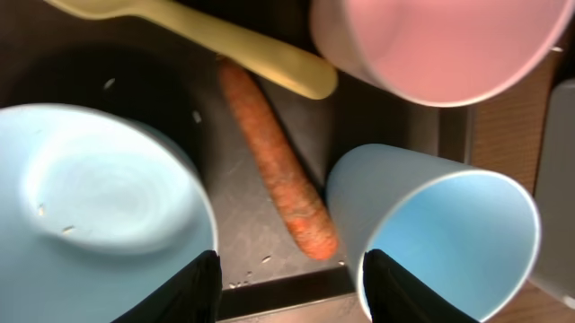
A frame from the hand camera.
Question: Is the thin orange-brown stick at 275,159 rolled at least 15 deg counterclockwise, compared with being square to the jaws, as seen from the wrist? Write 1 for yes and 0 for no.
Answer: 1

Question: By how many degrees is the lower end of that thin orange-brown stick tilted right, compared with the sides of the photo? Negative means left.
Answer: 27

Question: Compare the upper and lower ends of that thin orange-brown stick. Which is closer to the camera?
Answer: upper

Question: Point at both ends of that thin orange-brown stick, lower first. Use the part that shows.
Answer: 326,259 and 224,58

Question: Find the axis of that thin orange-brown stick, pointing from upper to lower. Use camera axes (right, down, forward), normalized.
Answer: x=0.44, y=0.87, z=0.22

